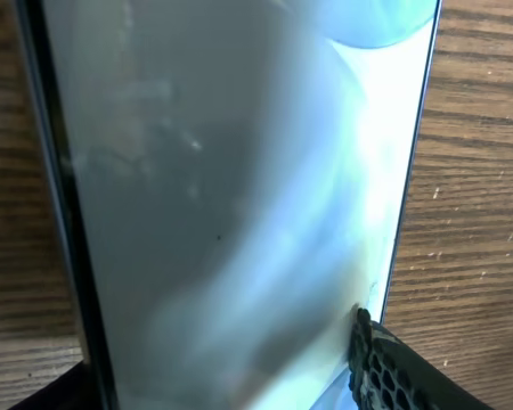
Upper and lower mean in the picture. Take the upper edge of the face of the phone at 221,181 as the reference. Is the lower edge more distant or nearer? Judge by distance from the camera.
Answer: more distant
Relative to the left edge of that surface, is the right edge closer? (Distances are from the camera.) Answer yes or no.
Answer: no
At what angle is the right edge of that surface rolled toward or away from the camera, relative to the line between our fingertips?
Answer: away by 14 degrees
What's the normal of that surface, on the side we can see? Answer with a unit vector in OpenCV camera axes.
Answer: x=0.22, y=0.36, z=-0.91
